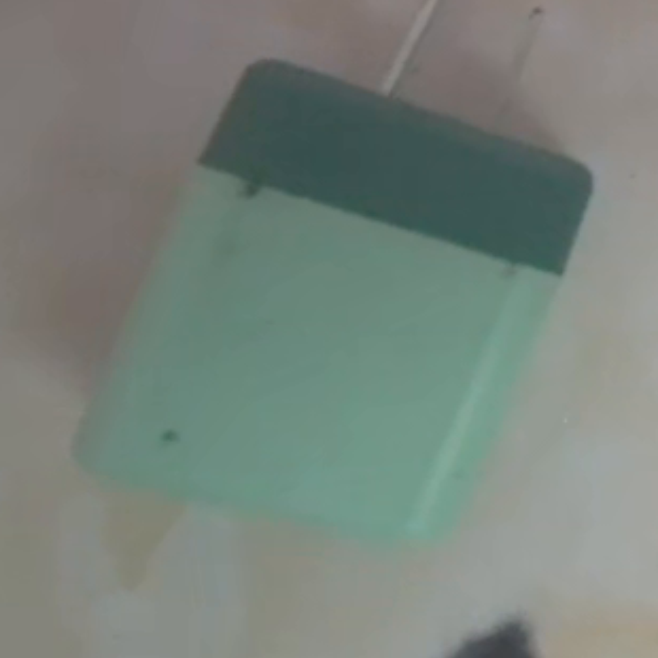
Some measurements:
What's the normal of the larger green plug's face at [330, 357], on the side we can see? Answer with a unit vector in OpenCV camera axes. [-0.06, 0.12, -0.99]
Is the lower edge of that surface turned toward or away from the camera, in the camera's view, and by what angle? away by 8°
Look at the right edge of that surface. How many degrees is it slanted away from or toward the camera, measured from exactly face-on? toward by 3°
